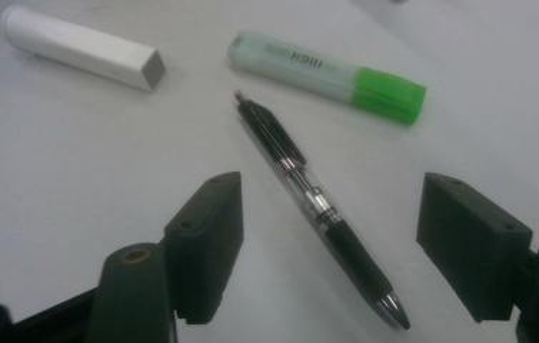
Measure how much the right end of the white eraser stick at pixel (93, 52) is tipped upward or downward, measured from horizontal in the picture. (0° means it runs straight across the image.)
18° down

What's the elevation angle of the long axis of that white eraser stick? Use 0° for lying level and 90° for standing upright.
3°

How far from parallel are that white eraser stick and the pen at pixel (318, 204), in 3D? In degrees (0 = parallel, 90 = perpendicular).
40°

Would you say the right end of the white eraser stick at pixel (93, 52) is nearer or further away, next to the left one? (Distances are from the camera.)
Nearer

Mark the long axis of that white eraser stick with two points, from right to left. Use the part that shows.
(163, 74) and (1, 22)

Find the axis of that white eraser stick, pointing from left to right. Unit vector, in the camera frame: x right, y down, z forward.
[0.94, 0.31, -0.15]

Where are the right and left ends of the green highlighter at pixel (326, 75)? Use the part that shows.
(422, 106) and (230, 45)

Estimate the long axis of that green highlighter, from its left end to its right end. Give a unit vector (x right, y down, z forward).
[0.91, 0.34, -0.23]

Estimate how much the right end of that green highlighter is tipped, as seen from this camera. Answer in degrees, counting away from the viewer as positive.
-10

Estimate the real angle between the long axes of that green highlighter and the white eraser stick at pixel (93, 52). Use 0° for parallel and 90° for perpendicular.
5°

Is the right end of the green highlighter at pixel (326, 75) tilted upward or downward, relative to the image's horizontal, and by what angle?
18° down

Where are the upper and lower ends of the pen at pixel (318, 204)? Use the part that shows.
(241, 89) and (403, 330)

